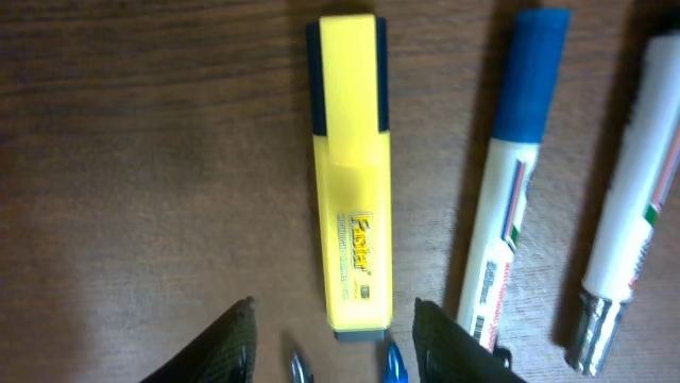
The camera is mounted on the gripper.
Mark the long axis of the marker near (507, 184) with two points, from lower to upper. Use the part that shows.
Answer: (469, 344) and (546, 9)
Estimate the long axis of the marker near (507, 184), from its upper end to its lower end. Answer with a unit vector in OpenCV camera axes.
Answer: (-0.06, 0.94, 0.33)
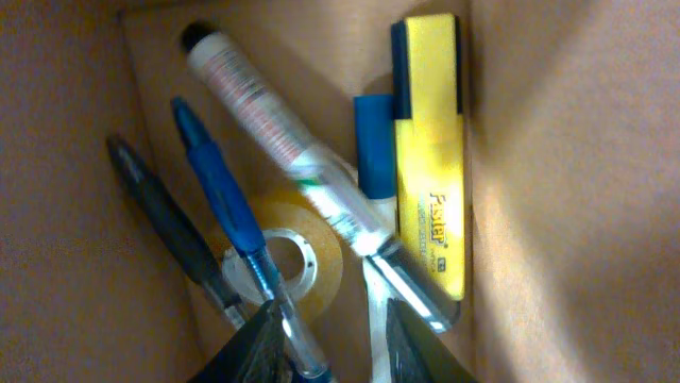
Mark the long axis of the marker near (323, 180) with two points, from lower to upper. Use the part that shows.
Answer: (449, 327) and (190, 25)
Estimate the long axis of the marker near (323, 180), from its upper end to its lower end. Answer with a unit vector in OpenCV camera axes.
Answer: (0.65, 0.75, 0.12)
